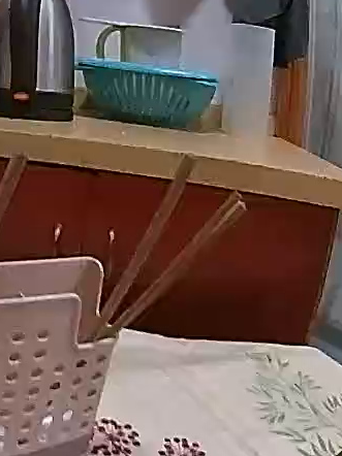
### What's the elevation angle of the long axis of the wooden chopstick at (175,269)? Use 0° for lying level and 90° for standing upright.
56 degrees

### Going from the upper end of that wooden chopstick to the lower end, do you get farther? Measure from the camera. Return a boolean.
True

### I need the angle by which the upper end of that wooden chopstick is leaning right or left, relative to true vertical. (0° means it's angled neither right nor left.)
Right by 34 degrees

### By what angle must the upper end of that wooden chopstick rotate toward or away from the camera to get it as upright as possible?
Turn it toward the camera by 3 degrees

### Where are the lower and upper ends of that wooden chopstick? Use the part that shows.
(105,340) and (241,196)

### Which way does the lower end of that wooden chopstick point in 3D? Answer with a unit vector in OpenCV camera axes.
[-0.68, 0.71, 0.15]

